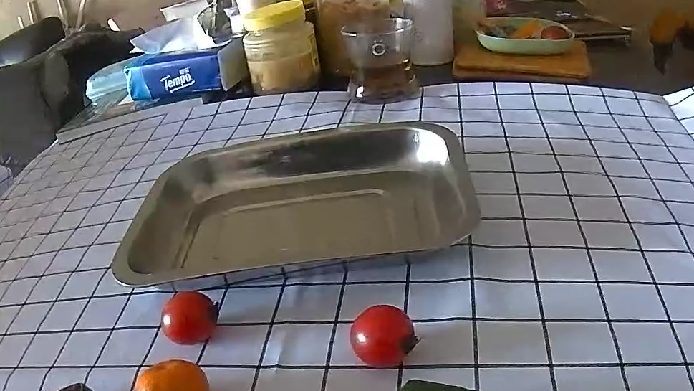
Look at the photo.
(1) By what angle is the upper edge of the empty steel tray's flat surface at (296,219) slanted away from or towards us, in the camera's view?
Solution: 55° away from us
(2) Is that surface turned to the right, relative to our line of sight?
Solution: nope
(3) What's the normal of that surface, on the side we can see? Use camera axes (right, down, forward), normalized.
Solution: x=-0.14, y=-0.83, z=-0.54
